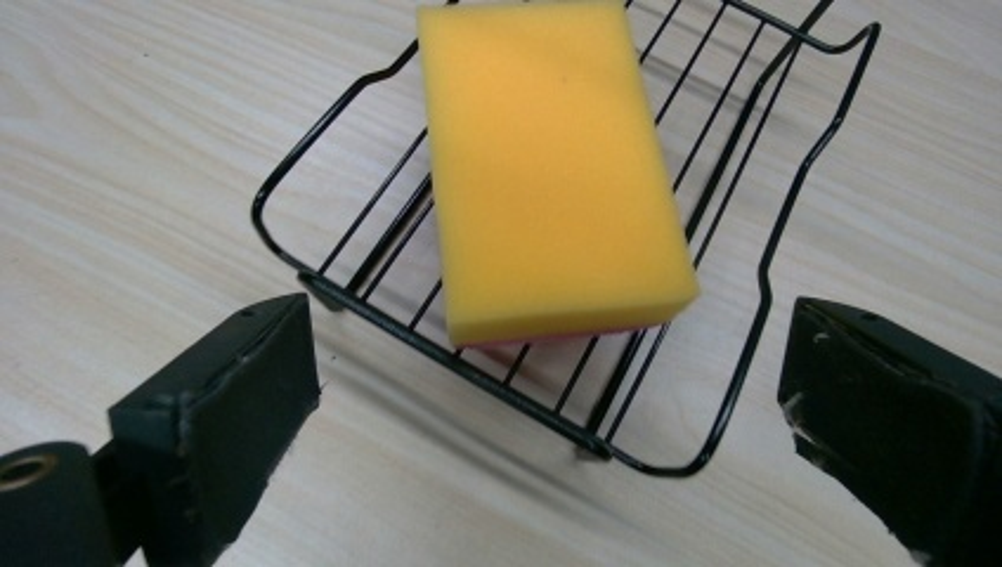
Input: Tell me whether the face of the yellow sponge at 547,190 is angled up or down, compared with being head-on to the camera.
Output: up
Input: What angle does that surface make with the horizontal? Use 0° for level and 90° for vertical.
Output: 0°
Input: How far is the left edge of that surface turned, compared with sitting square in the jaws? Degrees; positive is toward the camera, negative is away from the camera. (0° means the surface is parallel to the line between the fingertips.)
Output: 3
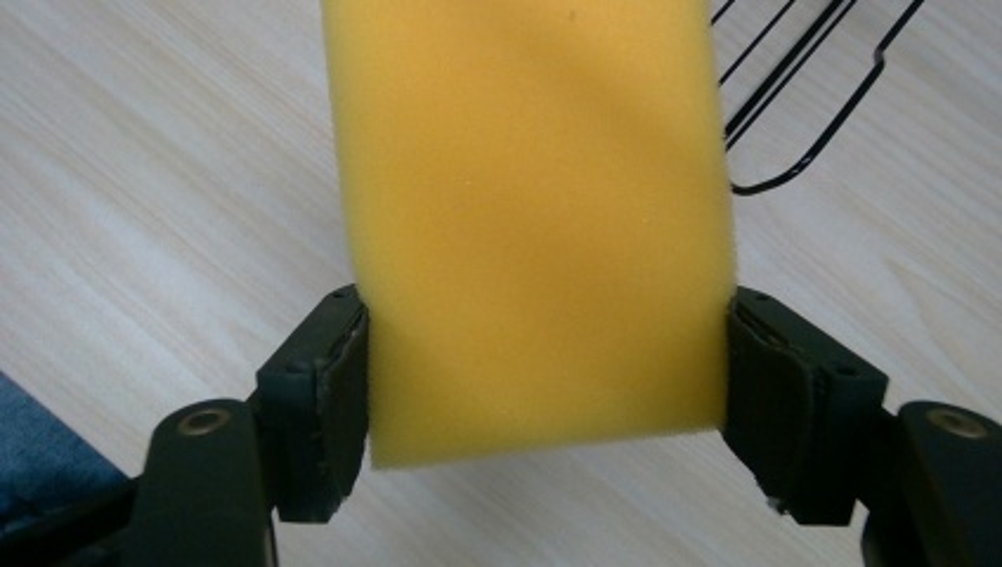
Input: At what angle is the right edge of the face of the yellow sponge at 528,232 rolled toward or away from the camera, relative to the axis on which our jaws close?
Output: away from the camera by 1°
